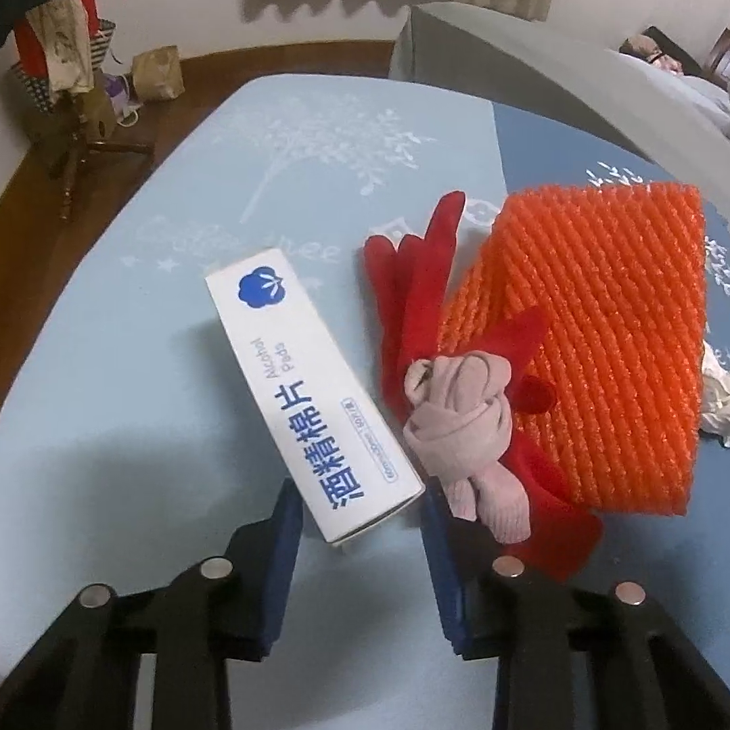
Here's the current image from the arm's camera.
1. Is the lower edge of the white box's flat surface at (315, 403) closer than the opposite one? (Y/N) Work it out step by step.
Normal (right, down, forward): [0.05, -0.47, -0.88]
Result: Y
